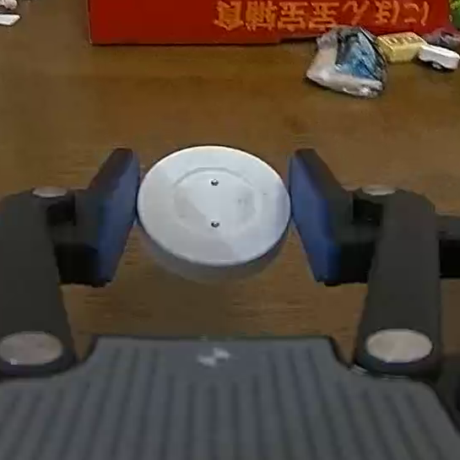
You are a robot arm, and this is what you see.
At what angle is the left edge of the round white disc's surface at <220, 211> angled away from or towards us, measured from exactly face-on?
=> 1° away
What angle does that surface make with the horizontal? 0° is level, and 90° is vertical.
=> 18°
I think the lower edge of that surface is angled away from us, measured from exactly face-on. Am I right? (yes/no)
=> no
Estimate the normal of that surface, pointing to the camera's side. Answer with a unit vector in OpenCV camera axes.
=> [0.00, -0.52, -0.86]
